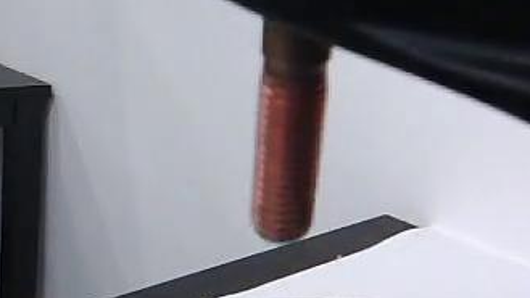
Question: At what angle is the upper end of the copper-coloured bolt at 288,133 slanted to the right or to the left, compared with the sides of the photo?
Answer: to the right by 4 deg

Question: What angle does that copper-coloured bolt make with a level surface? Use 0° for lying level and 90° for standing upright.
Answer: 76 deg

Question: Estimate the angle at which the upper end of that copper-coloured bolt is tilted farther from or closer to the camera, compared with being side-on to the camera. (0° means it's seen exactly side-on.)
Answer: closer to the camera by 28 deg

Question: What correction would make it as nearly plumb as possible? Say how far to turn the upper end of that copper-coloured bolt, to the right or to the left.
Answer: turn it to the right by 1 deg

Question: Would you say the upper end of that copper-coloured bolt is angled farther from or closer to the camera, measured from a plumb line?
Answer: closer to the camera

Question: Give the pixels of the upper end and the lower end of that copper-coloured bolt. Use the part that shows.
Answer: 297,21 and 280,242

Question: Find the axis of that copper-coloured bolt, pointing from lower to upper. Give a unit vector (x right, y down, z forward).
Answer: x=0.05, y=-0.87, z=-0.49

